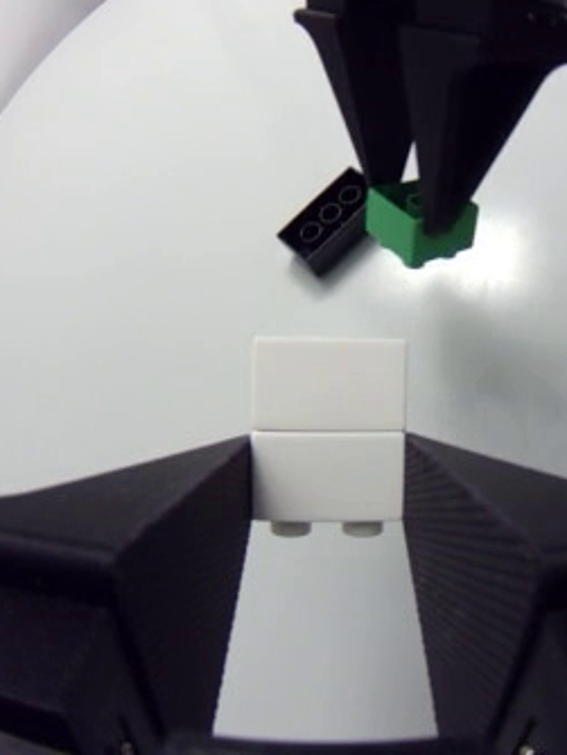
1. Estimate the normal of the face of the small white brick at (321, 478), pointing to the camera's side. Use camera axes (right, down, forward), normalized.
x=-0.11, y=0.02, z=-0.99
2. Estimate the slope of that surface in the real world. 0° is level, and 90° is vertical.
26°
